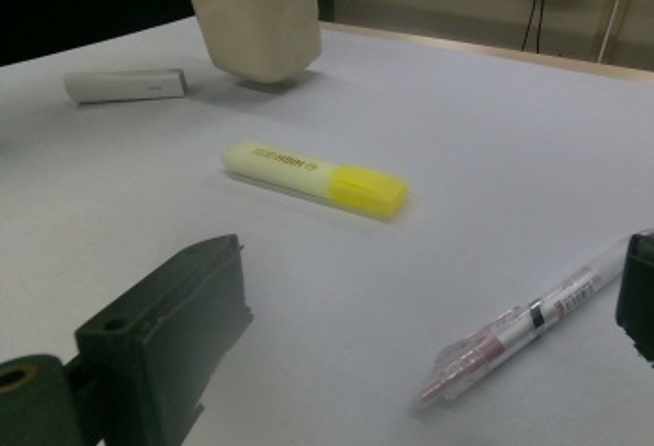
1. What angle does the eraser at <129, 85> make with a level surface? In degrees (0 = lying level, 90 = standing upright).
1°.
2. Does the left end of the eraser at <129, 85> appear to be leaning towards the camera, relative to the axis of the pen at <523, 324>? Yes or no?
No.
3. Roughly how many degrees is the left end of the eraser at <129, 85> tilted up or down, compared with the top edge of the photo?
3° down.
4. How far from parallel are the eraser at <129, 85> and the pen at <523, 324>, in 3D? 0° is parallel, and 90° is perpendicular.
24°.
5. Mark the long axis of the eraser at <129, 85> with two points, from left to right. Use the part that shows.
<66, 88> and <185, 82>
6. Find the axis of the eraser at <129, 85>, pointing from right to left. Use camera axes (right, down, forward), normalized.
[-0.99, 0.09, 0.05]
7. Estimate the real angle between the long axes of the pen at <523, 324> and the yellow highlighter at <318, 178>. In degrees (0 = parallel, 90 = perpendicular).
58°.
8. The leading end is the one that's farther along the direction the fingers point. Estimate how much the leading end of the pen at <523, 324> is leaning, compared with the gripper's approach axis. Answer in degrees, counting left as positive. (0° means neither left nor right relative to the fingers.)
-61
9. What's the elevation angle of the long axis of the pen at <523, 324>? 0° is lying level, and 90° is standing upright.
2°.
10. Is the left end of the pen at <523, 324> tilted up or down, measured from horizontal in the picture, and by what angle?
34° down.
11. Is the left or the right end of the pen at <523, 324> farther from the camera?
The right end.
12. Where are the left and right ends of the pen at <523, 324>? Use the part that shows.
<414, 396> and <638, 247>
